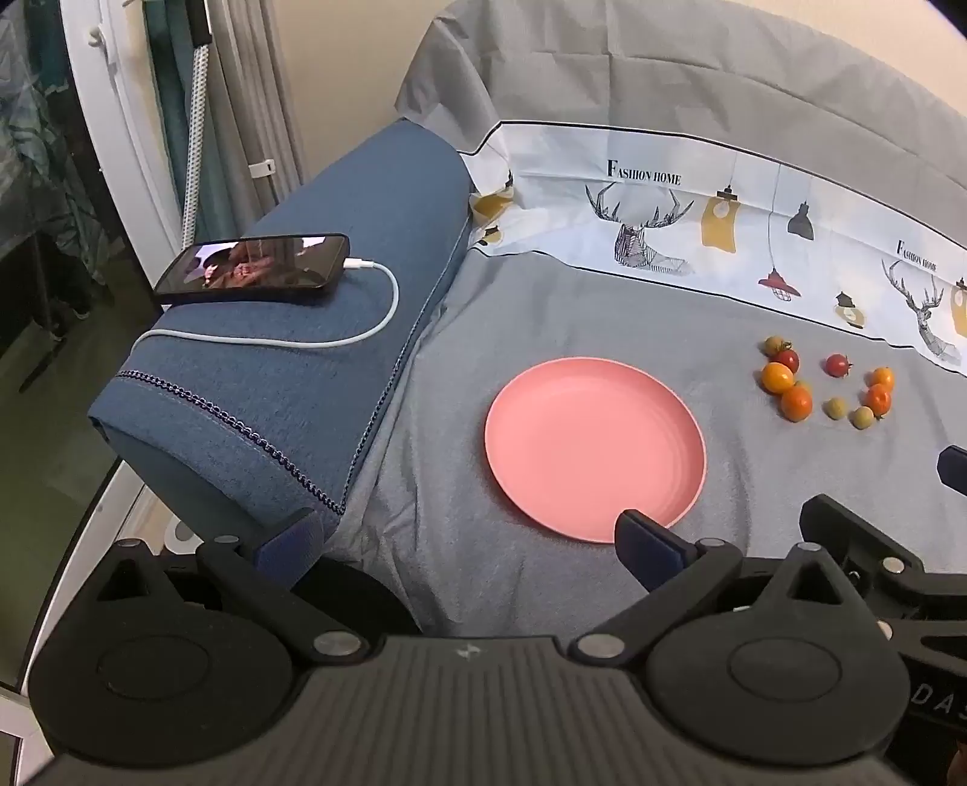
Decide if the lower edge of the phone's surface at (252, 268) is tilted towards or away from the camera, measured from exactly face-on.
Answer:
Towards the camera.
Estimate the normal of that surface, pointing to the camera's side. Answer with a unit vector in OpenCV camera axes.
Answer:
[0.09, -0.64, -0.77]
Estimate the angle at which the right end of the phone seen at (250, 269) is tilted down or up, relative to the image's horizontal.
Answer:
5° up.
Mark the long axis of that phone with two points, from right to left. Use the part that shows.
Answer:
(349, 262) and (153, 281)
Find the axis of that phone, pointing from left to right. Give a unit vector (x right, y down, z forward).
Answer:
[0.99, -0.01, 0.12]
